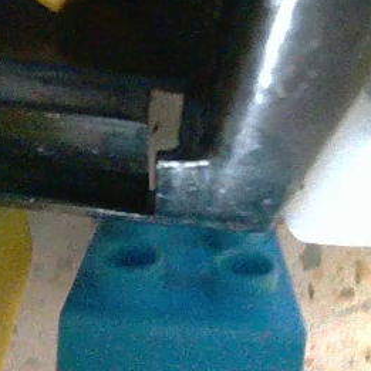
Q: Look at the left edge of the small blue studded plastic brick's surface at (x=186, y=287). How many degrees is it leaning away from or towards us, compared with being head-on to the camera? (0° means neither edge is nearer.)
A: 2 deg towards
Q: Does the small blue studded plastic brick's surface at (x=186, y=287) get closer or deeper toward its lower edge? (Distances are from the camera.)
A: Closer
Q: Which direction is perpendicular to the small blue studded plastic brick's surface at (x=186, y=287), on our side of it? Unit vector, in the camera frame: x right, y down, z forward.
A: (0.03, -0.79, -0.61)
